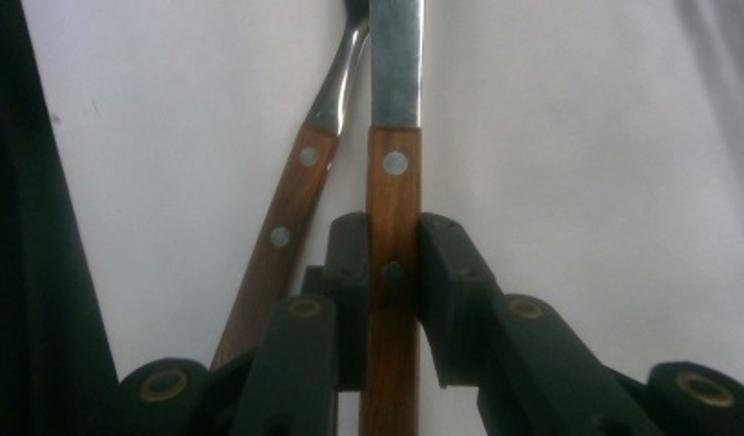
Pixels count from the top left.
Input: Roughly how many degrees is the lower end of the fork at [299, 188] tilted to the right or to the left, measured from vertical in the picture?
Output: 21 deg left.
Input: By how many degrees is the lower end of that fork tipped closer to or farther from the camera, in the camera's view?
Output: 10 deg closer.
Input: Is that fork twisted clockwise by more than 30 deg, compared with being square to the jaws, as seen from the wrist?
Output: Nope.
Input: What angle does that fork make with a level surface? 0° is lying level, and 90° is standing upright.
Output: 2 deg.
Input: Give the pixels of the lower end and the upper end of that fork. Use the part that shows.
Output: [229, 372] and [370, 2]
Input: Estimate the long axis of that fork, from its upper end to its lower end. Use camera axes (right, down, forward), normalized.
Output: (-0.33, 0.94, -0.13)
